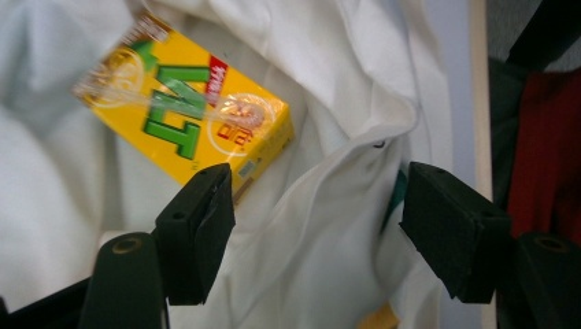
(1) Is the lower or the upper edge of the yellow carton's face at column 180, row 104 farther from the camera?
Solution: Upper
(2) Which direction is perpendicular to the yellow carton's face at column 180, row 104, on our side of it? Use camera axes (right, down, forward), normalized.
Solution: (-0.06, -0.27, -0.96)
